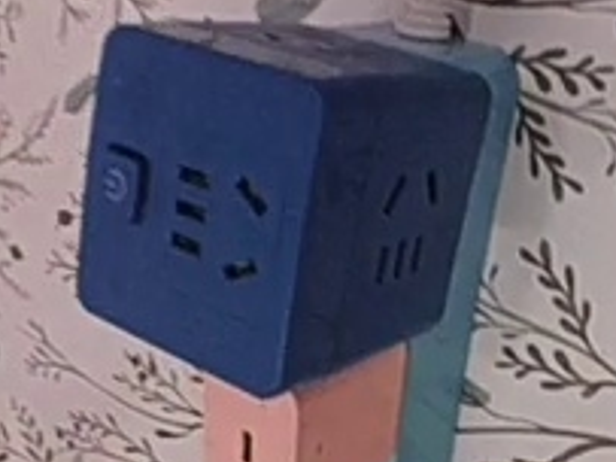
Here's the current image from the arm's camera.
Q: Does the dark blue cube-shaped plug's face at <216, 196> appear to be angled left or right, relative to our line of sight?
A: left
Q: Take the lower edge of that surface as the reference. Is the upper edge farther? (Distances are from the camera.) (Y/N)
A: N
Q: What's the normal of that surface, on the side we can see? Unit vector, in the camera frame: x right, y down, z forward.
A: x=-0.61, y=0.13, z=-0.78
